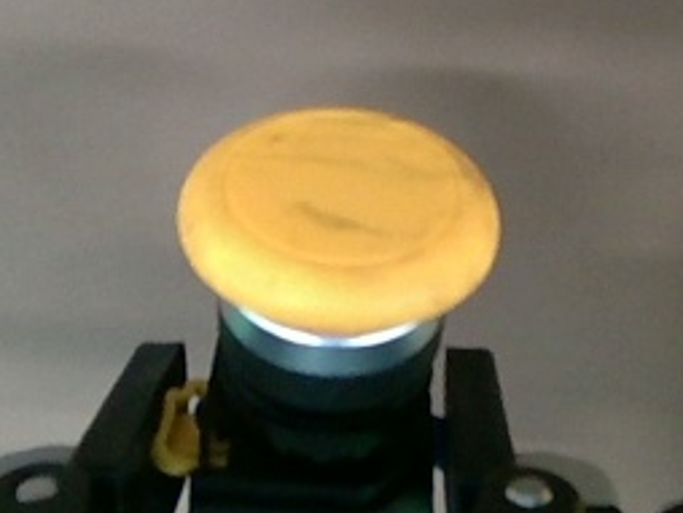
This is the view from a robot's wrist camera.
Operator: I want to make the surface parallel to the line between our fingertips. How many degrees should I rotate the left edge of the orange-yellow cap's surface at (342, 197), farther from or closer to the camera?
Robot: turn it 3 deg farther from the camera
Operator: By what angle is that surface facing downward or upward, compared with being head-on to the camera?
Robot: 46 deg upward
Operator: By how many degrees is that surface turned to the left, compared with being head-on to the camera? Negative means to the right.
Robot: -2
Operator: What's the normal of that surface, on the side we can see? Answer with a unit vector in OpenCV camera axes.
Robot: (0.02, -0.68, -0.73)
